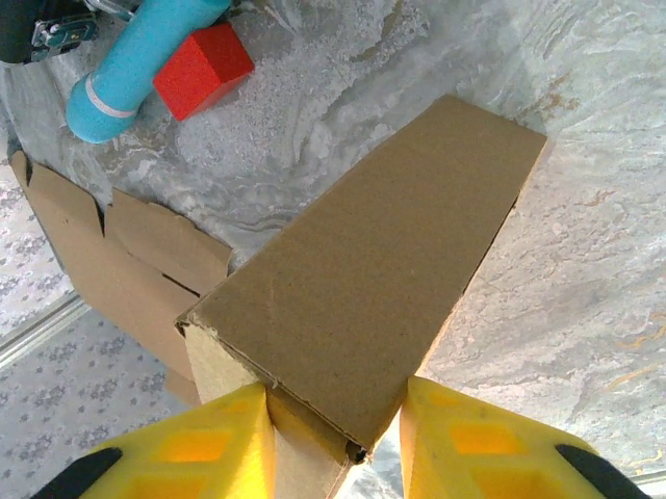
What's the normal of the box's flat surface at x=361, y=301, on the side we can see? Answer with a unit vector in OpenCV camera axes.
[0.11, -0.65, -0.75]
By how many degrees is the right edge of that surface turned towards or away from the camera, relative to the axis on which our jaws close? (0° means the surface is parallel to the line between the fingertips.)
7° away from the camera
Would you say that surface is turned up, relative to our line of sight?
Yes
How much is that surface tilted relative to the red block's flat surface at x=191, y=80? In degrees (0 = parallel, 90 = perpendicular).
88°
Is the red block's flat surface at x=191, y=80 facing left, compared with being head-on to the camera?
Yes
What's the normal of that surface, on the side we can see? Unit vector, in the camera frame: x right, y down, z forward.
[-0.53, 0.58, -0.62]
